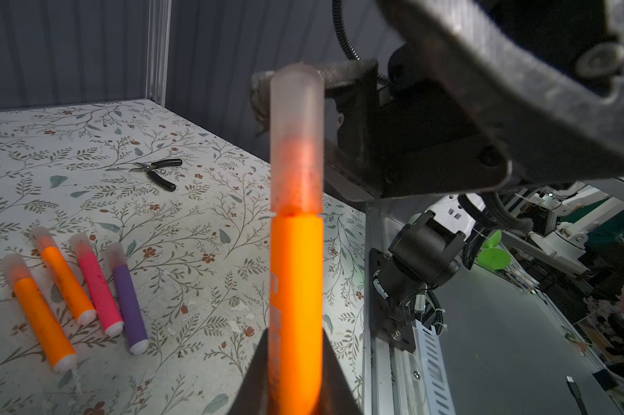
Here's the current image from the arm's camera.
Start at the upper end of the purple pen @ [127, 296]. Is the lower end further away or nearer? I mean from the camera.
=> Nearer
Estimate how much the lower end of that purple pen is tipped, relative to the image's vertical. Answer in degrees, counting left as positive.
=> -13
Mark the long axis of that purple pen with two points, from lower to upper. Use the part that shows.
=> [141, 353] and [114, 242]
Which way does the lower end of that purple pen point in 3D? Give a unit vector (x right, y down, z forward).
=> [0.62, 0.62, -0.48]
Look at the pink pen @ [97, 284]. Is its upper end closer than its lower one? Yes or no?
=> No
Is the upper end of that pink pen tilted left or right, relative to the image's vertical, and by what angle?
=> Left by 21 degrees
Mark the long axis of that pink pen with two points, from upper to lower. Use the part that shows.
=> [77, 233] and [116, 335]
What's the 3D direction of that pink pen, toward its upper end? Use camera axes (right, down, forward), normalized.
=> [-0.70, -0.61, 0.38]
